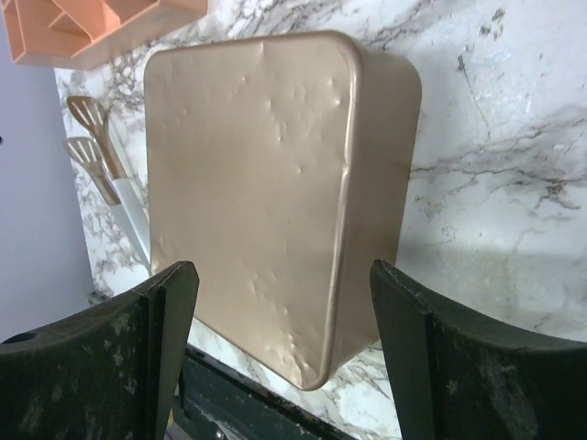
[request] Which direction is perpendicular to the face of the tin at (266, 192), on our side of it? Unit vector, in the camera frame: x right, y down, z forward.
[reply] [-0.67, 0.16, -0.73]
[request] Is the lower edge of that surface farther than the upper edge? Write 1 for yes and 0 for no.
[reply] 1
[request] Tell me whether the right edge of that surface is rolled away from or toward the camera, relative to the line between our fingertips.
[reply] toward
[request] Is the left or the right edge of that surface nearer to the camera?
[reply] right
